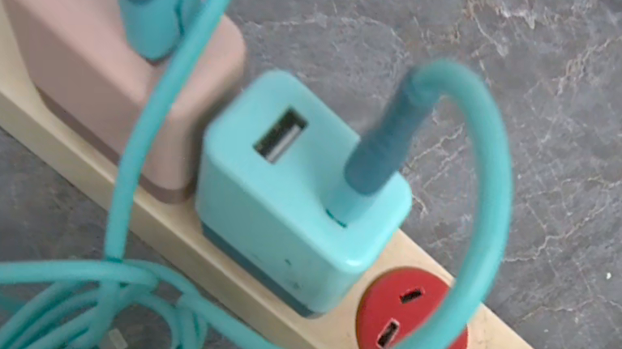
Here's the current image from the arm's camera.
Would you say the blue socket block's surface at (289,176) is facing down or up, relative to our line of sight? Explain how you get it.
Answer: Normal (right, down, forward): (0.21, -0.41, -0.89)
Result: Up.
